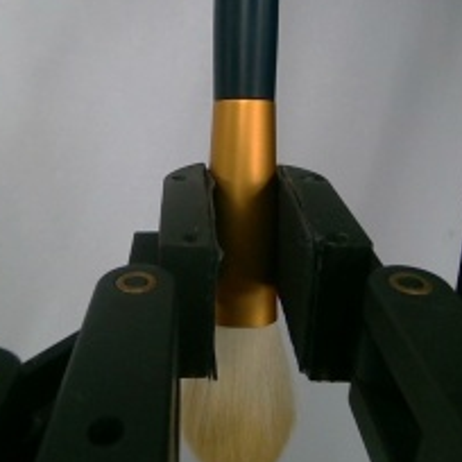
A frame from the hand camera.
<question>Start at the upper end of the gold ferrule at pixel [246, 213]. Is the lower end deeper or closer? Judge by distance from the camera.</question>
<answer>Deeper</answer>
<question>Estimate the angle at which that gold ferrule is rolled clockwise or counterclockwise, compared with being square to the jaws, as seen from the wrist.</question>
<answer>1 deg counterclockwise</answer>
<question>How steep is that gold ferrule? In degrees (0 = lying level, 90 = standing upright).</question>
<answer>20 deg</answer>
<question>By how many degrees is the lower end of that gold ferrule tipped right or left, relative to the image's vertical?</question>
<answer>0 deg</answer>
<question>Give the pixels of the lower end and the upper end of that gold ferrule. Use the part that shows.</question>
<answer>[246, 327] and [245, 99]</answer>
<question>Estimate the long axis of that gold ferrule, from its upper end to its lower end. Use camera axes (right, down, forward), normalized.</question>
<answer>[0.01, 0.98, 0.20]</answer>
